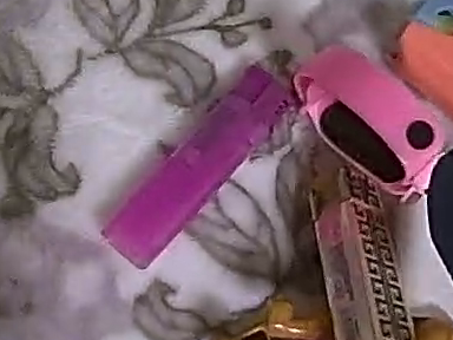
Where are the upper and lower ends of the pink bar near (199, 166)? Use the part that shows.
(279, 80) and (117, 250)
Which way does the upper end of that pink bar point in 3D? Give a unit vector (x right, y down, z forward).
[0.65, -0.72, 0.24]
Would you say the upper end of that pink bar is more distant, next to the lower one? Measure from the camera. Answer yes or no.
yes
